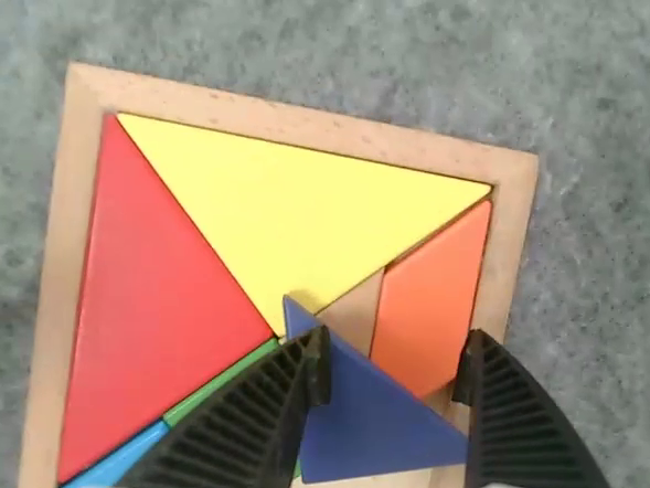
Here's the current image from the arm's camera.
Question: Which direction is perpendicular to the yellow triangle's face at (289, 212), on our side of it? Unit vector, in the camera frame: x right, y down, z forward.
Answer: x=0.03, y=0.03, z=-1.00

